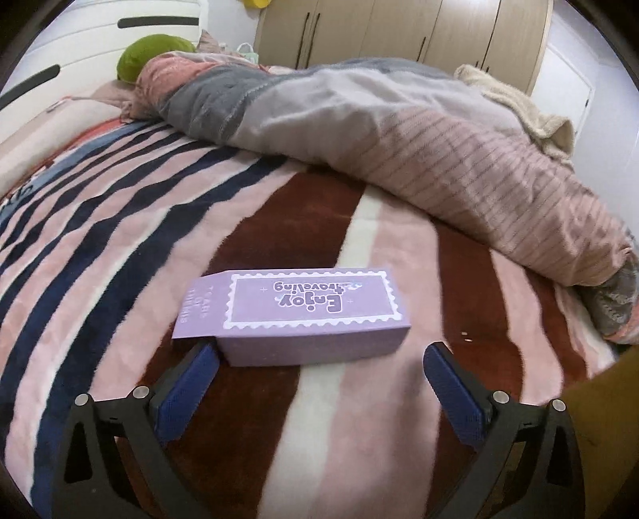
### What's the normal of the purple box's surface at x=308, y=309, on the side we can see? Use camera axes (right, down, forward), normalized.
[0.04, -0.68, -0.73]

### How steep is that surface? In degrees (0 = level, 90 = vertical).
6°

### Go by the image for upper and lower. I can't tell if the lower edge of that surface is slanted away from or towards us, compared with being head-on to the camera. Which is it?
towards us

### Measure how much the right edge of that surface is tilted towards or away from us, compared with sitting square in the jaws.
2° away from us

